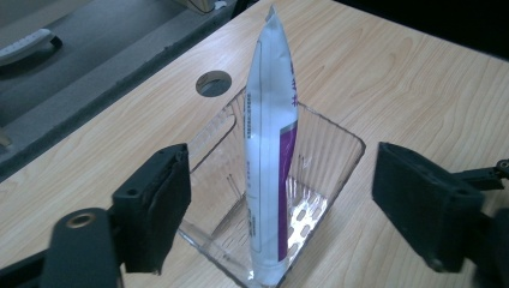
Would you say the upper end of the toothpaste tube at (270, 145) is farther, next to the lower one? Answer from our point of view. No
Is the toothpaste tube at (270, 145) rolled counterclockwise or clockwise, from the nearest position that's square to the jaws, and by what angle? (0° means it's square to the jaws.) 1° clockwise
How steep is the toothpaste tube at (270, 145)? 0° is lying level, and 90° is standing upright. 48°
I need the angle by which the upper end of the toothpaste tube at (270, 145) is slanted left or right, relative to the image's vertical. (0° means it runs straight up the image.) 2° right
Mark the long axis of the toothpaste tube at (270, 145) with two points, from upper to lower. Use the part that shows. (274, 6) and (265, 284)
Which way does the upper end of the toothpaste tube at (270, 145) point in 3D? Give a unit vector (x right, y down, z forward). (0.02, -0.96, -0.28)
